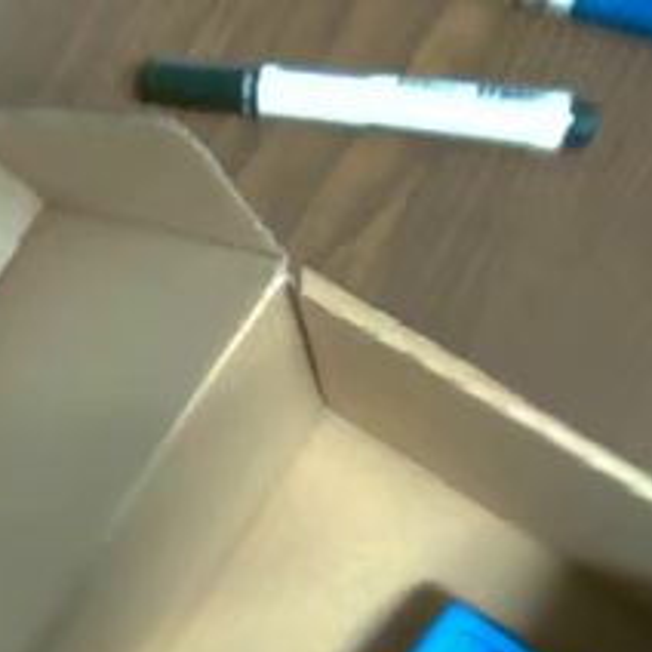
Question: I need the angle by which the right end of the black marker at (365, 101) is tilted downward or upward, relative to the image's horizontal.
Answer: 5° down

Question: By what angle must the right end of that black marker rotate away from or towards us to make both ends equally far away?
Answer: turn it 9° away from us

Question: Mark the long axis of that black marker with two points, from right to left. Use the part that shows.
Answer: (597, 123) and (142, 81)

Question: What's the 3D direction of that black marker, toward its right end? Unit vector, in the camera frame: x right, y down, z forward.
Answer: [0.98, 0.15, -0.16]

